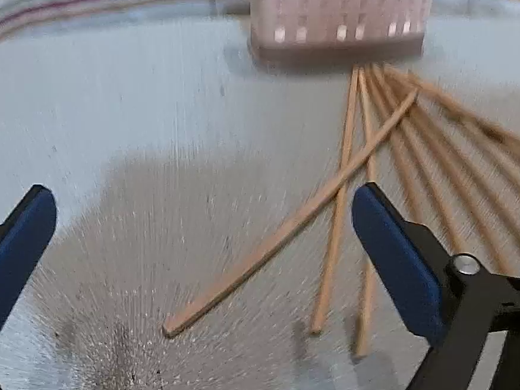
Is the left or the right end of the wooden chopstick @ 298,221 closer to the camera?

The left end.

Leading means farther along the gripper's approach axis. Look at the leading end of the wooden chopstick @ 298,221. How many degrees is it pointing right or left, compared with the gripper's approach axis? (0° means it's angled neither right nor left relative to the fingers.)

Right by 53°.

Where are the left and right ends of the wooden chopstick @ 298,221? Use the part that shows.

163,332 and 416,91

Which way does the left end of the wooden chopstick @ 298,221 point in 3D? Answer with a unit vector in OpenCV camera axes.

x=-0.69, y=0.57, z=-0.46

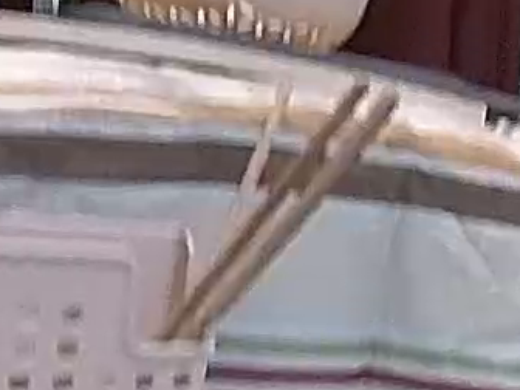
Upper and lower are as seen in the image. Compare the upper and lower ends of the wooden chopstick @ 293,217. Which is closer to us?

The upper end.

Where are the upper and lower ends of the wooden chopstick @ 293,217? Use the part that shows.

395,93 and 187,340

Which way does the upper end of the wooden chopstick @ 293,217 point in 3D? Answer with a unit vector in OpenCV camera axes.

x=0.62, y=-0.74, z=-0.24

